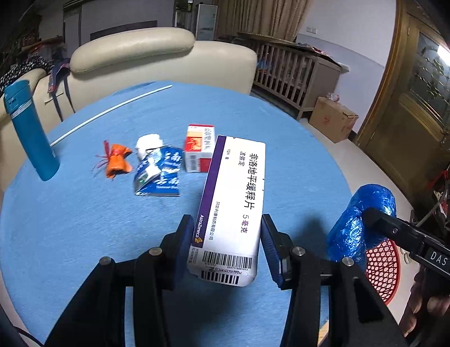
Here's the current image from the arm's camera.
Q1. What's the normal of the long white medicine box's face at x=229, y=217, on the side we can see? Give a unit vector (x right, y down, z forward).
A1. x=0.04, y=-0.56, z=-0.83

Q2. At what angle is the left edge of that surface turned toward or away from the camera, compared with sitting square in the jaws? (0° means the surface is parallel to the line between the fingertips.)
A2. toward the camera by 1 degree

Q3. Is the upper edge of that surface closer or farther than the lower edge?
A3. farther

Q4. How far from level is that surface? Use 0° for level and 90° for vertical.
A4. 11 degrees

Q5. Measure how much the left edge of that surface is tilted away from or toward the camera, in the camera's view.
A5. toward the camera by 4 degrees

